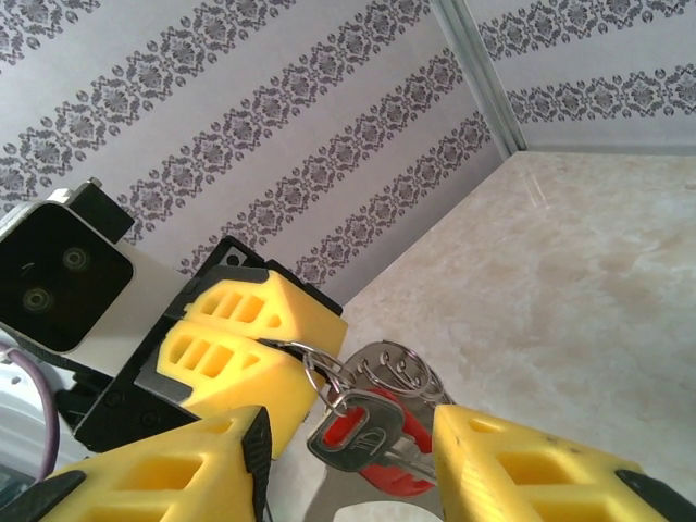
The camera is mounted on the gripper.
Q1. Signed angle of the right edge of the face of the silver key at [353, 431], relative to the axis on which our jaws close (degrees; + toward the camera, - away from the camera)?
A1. 1

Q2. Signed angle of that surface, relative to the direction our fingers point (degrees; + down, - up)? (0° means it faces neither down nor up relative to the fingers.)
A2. 1

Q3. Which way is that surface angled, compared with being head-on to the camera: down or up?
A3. Down

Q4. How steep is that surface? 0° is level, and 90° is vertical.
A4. 86°

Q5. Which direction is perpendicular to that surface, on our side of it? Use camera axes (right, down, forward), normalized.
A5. [-0.02, 0.45, -0.89]

